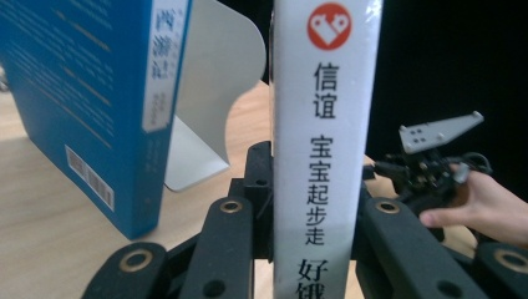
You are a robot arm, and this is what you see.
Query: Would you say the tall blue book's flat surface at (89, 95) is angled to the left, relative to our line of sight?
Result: yes
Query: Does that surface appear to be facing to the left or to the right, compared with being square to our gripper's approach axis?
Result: left
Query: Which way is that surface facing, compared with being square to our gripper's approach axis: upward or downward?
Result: down
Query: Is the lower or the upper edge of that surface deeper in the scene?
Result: lower
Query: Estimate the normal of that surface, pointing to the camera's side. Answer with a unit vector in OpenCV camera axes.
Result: x=-0.52, y=0.38, z=-0.76
